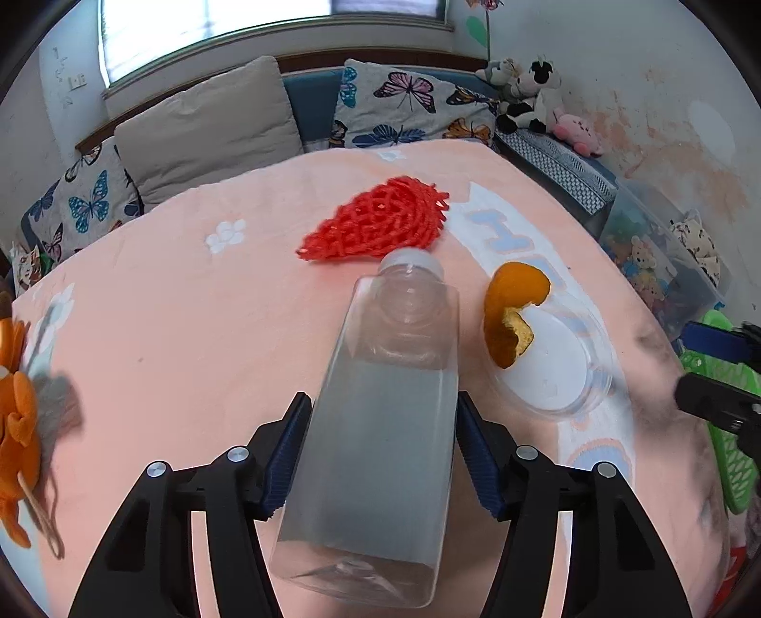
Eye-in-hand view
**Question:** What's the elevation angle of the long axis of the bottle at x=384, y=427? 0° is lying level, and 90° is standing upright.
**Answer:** 4 deg

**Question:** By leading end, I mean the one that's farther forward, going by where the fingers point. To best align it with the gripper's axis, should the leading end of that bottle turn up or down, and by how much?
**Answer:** turn it 37 deg down

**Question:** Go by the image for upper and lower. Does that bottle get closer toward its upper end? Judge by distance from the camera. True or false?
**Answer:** false

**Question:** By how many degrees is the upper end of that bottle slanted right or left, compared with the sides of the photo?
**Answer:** 12 deg right

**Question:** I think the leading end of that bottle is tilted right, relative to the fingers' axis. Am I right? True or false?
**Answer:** true

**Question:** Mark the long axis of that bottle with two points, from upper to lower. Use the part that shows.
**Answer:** x=418, y=249 and x=344, y=599

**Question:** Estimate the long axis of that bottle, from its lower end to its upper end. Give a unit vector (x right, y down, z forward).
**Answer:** (0.20, -0.74, 0.64)

